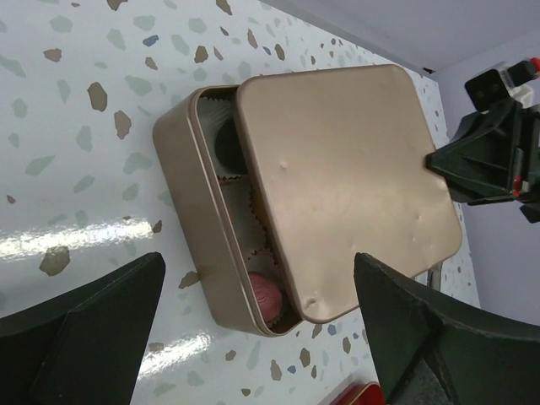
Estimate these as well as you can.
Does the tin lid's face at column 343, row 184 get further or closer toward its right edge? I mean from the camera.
Further.
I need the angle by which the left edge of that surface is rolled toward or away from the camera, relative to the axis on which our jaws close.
26° toward.
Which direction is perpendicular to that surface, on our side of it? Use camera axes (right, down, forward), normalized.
[0.44, -0.15, -0.89]
